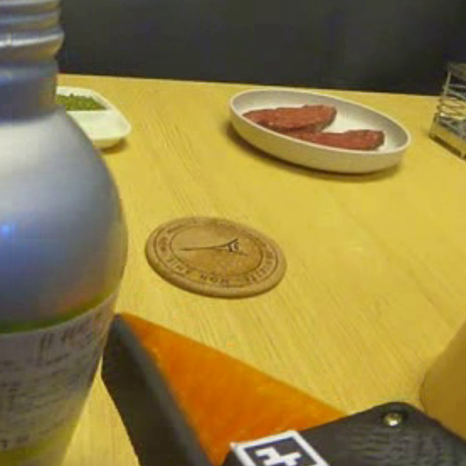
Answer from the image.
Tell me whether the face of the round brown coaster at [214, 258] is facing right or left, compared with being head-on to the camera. right
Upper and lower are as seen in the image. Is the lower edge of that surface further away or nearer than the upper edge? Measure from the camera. nearer
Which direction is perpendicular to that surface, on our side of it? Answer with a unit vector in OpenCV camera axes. x=0.18, y=-0.84, z=-0.51
